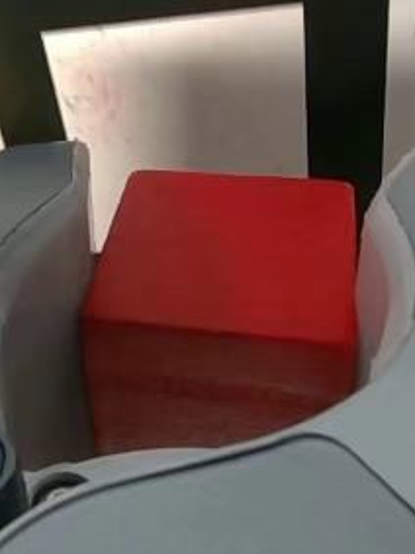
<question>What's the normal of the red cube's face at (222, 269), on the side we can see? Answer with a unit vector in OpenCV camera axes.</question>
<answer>(-0.01, -0.72, -0.69)</answer>
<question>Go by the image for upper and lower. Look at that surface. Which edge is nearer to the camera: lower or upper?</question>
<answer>Lower</answer>
